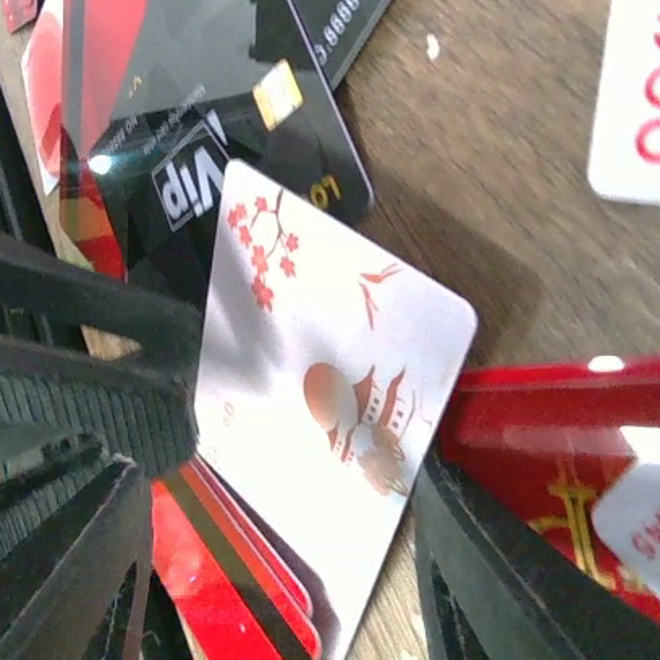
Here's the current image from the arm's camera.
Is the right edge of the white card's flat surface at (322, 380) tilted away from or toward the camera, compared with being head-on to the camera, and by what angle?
46 degrees toward the camera
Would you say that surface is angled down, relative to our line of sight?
Yes
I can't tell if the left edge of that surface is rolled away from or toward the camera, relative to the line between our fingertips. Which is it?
Away from the camera
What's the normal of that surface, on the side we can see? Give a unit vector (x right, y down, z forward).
(-0.69, 0.18, -0.70)
